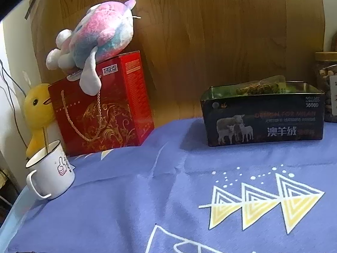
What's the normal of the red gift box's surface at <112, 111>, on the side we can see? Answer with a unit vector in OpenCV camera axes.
(-0.22, 0.38, -0.90)

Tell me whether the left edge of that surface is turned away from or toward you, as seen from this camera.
away

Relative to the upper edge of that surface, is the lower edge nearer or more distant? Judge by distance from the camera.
more distant

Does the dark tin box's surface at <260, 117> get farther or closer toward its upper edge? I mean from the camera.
closer

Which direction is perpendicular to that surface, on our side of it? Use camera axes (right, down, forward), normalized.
(-0.27, 0.34, -0.90)

